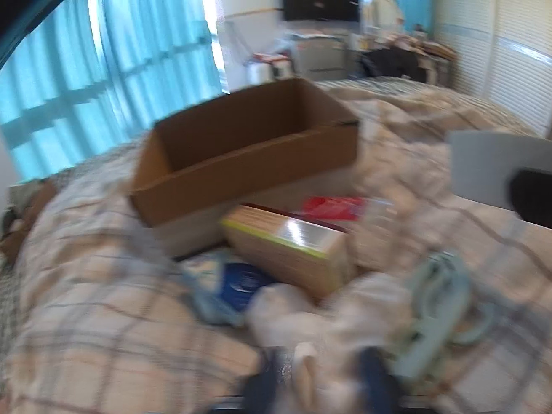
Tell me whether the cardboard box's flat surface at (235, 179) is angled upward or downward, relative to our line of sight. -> Down.
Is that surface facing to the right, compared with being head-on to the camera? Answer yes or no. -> Yes.
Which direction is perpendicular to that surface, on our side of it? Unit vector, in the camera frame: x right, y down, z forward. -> [0.27, 0.57, -0.78]
